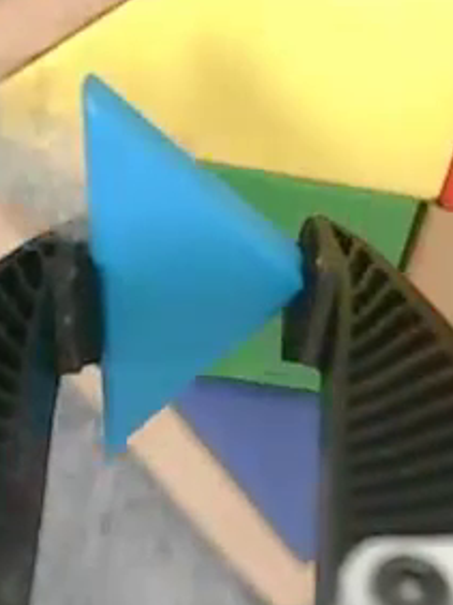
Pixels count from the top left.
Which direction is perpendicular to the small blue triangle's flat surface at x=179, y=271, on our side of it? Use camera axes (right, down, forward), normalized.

[-0.08, 0.51, -0.86]

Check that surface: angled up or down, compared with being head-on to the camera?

Down

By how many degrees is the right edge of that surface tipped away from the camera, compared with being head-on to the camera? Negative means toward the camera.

-8

